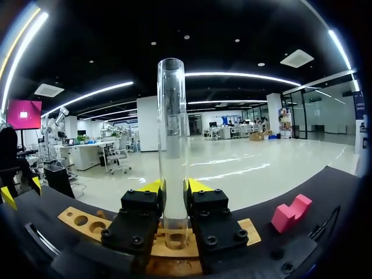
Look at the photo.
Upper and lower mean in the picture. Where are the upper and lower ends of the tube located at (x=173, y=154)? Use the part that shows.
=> (x=171, y=58) and (x=177, y=249)
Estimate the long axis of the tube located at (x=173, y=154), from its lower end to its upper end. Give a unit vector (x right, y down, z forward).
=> [-0.03, -1.00, 0.01]
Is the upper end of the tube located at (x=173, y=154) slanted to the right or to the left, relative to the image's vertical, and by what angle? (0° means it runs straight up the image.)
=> left by 2°
